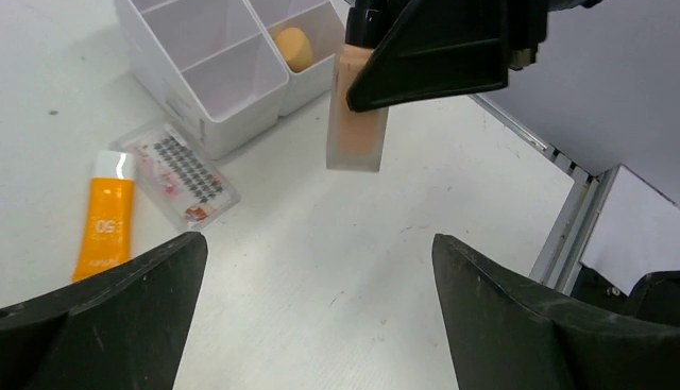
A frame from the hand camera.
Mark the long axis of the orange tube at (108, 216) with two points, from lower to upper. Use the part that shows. (98, 283) and (118, 150)
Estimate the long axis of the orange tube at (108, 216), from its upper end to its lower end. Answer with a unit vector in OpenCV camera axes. x=0.00, y=0.97, z=-0.26
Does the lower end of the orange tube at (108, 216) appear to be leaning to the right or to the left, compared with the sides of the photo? Left.
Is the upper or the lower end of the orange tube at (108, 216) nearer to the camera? Lower.
